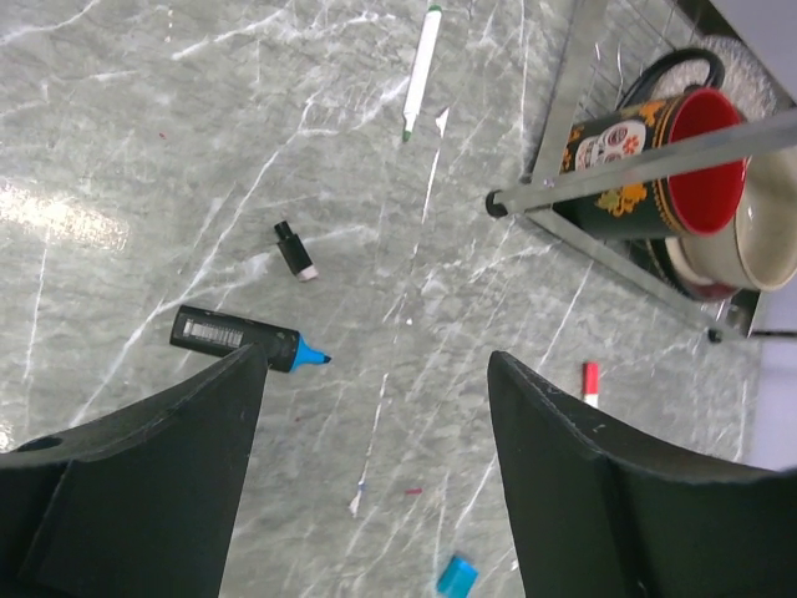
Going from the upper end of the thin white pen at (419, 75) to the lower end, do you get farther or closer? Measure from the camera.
Closer.
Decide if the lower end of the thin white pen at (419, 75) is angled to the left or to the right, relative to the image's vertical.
Left.
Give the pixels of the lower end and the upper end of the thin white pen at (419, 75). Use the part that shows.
(404, 139) and (436, 5)
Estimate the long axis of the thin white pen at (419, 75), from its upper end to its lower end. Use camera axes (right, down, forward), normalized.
x=-0.22, y=0.97, z=-0.13
